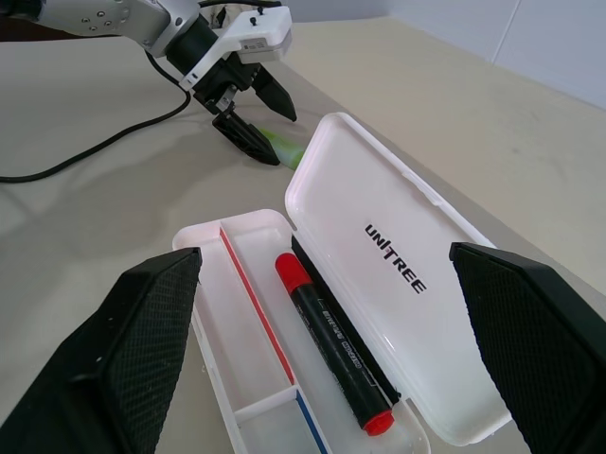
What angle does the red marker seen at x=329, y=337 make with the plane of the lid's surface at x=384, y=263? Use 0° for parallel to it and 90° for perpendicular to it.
2°
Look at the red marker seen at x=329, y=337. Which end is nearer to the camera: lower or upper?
the lower end
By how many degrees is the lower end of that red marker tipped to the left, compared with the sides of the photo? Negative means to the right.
-31
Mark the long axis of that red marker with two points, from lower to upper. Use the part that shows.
x=385, y=431 and x=280, y=255
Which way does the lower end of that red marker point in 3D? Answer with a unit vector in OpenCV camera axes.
(0.45, 0.65, -0.61)
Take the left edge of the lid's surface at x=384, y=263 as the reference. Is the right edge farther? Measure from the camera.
no
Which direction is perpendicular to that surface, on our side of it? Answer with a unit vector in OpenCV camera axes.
(-0.77, -0.01, -0.63)
